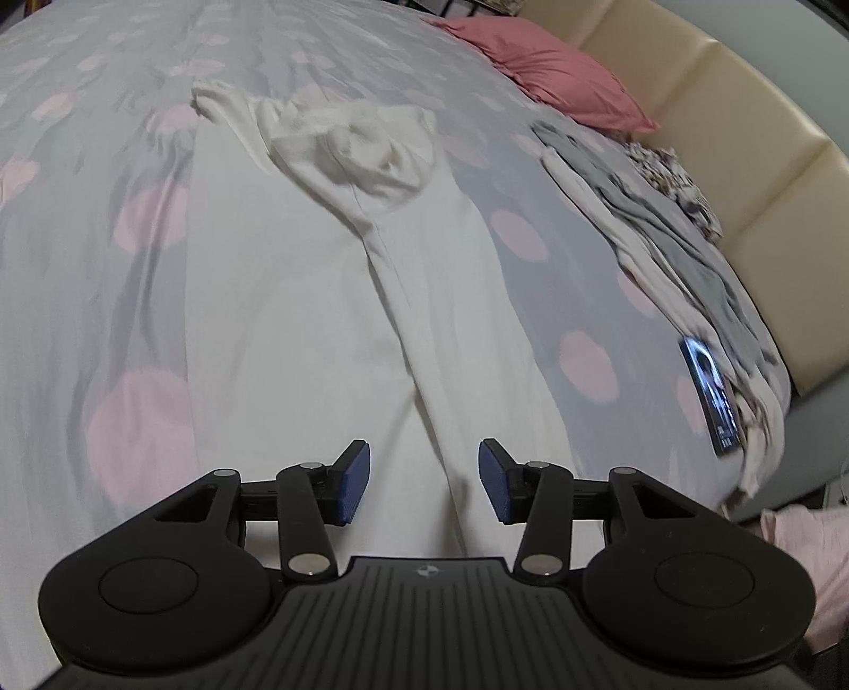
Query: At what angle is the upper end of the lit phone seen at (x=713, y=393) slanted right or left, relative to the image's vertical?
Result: 19 degrees left.
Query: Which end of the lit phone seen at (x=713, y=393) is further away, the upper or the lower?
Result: Upper.
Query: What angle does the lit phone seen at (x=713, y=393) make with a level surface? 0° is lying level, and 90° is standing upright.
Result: 3 degrees.
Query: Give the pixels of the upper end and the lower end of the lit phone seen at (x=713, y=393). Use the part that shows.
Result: (x=690, y=334) and (x=731, y=453)
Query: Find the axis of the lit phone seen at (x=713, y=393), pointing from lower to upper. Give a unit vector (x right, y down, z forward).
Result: (-0.12, -0.87, 0.48)
